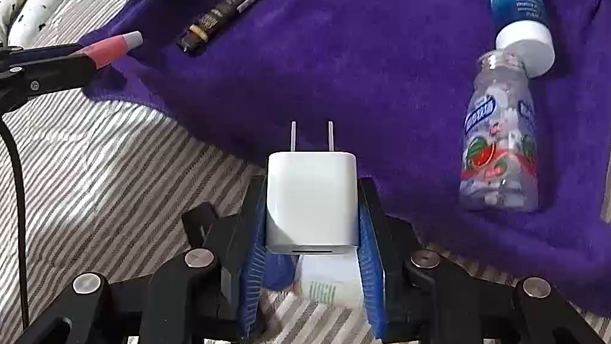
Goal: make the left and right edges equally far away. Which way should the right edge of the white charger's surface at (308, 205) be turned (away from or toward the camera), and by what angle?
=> Turn it 6 deg away from the camera.
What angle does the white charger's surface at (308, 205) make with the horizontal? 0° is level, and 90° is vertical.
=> 12 deg.
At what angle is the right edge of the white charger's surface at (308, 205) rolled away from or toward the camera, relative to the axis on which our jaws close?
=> 5 deg toward the camera.
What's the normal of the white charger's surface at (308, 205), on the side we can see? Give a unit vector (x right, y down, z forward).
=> (-0.10, -0.22, -0.97)
